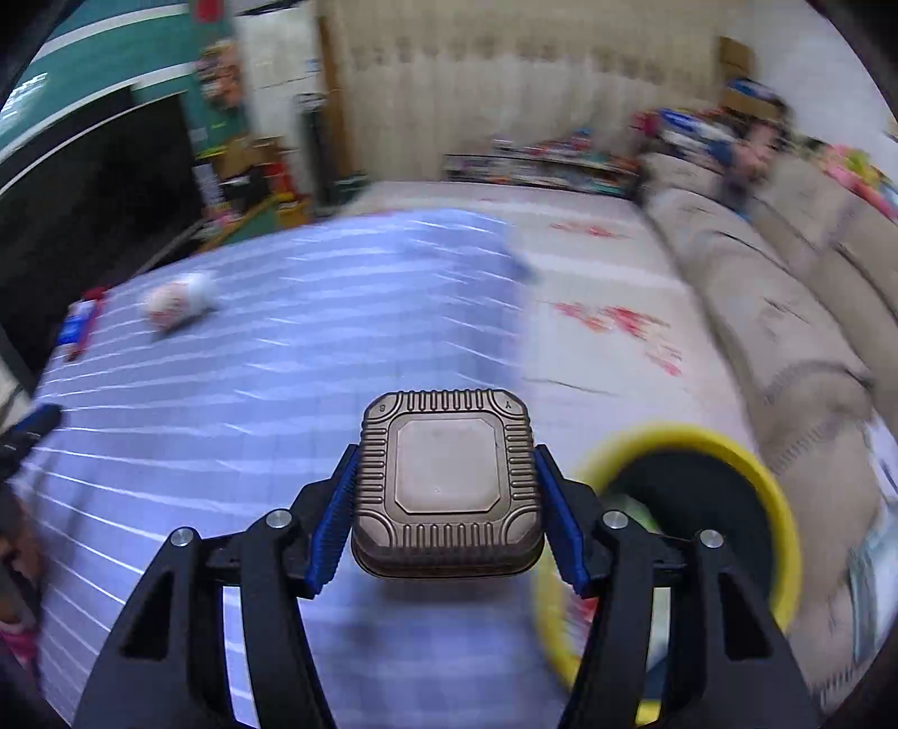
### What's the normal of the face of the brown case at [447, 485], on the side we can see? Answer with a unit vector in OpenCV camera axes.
x=-0.01, y=-0.59, z=-0.81

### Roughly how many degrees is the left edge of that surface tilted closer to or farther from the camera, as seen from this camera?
farther by 1 degree

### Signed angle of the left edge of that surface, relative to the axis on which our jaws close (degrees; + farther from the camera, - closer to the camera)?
1

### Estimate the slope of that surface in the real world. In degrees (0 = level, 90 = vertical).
6 degrees

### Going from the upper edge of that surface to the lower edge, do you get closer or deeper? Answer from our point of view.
closer

